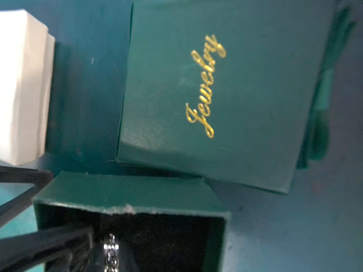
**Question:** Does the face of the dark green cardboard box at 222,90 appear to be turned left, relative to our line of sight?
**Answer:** nope

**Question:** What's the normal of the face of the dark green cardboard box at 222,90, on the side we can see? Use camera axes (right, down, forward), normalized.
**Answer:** x=0.09, y=0.02, z=-1.00

